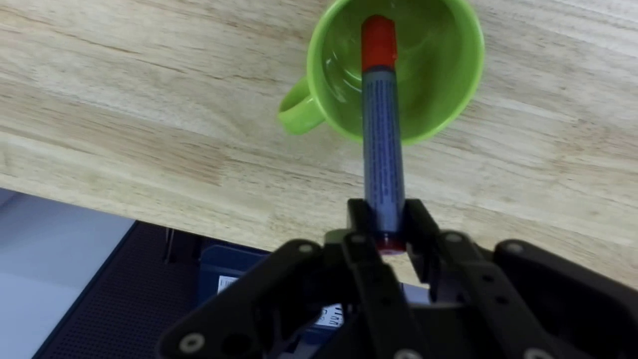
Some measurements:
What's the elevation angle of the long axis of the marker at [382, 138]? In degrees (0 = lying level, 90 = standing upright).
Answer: 57°.
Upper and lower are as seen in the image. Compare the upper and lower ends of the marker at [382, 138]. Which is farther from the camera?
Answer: Upper.
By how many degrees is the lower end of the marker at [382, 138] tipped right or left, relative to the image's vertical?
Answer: 2° right.
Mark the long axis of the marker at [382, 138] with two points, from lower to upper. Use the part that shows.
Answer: [387, 253] and [377, 14]
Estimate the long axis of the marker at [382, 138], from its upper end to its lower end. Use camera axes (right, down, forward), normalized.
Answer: x=-0.03, y=0.92, z=-0.38
